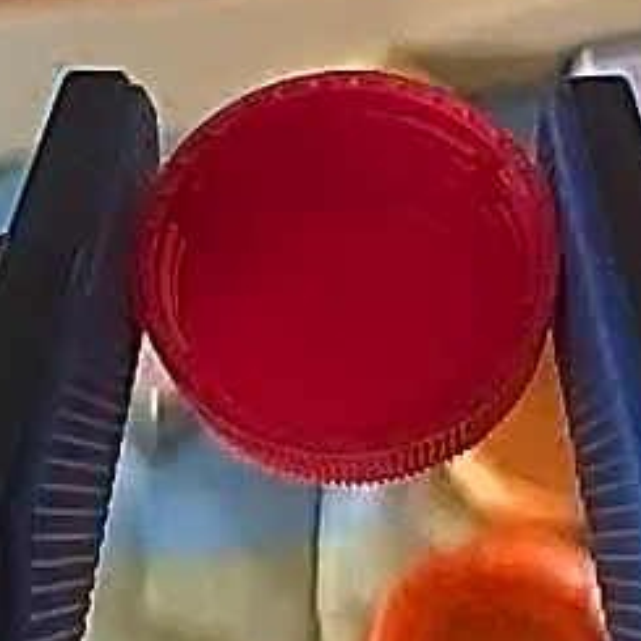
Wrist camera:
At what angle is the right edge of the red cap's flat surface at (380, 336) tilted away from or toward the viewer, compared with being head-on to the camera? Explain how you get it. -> Normal (right, down, forward): (0.07, 0.00, -1.00)
Result: Away by 6°
